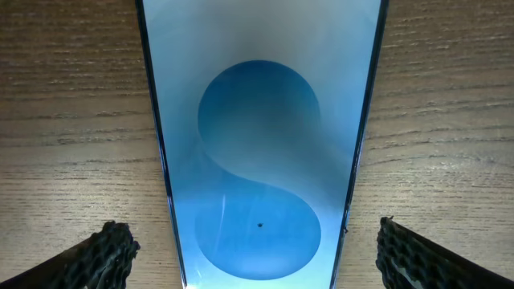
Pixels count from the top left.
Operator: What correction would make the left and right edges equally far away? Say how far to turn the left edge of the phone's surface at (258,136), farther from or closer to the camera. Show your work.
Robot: Normal (right, down, forward): [-0.03, 0.38, -0.93]
Result: turn it 1° closer to the camera
